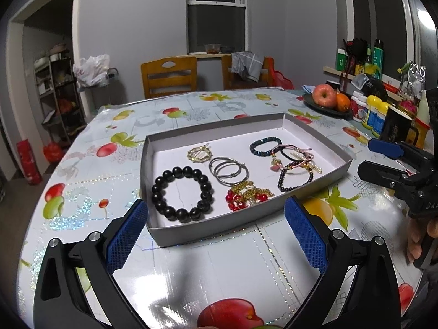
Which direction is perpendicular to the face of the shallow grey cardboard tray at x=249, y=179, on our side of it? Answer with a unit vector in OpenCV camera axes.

(-0.01, -0.79, -0.61)

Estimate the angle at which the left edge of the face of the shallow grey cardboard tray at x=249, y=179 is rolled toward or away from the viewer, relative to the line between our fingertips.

away by 2°

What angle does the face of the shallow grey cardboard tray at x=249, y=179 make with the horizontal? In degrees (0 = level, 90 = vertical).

0°

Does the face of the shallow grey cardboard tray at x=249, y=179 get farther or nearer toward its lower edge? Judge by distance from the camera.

nearer

